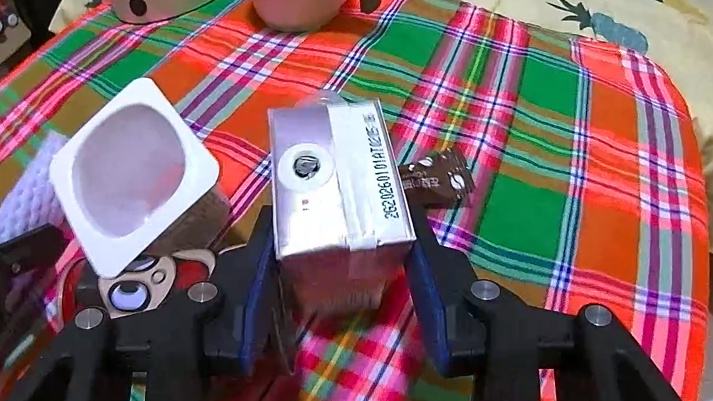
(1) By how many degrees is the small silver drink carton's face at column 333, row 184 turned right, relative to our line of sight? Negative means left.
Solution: -4
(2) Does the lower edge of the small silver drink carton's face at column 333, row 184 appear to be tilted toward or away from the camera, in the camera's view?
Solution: toward
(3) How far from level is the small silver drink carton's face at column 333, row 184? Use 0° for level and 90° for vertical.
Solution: 4°
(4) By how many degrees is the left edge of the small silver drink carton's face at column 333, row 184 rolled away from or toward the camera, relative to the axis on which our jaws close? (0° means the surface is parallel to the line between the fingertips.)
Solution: away by 4°
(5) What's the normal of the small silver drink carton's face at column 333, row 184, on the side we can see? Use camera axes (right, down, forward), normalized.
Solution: [-0.01, -0.47, -0.88]
